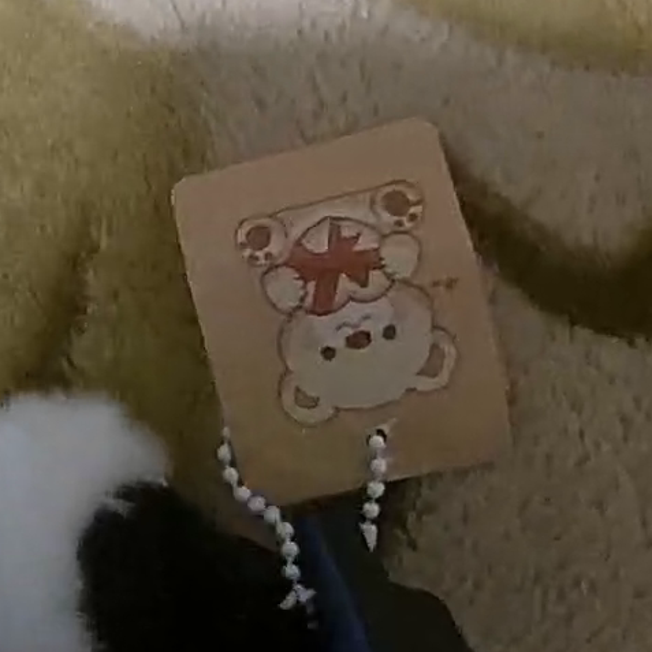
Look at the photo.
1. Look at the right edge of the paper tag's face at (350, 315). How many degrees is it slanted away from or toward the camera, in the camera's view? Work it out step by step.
Normal (right, down, forward): [0.03, -0.01, -1.00]
Result: away from the camera by 3°
